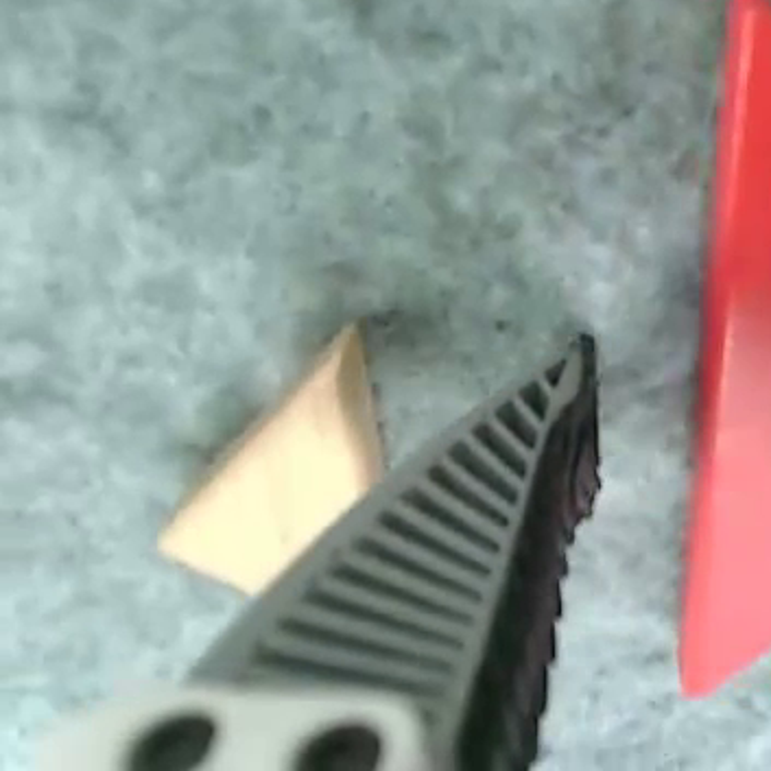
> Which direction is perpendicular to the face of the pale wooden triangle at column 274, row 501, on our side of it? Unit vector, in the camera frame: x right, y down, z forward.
[-0.15, 0.55, -0.82]
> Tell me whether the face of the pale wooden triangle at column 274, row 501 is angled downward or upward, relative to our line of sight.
Down.
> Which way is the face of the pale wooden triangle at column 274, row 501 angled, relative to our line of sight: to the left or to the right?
Left.
